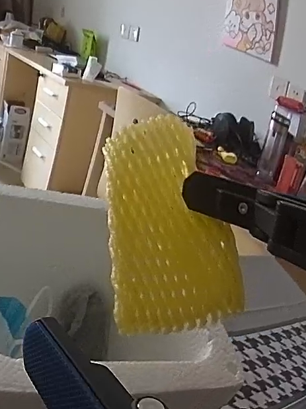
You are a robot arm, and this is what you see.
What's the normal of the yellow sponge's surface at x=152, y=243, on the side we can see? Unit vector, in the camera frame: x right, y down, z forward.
(0.01, -0.47, -0.88)

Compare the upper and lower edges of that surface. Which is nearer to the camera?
the lower edge

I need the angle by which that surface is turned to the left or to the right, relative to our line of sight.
2 deg to the right

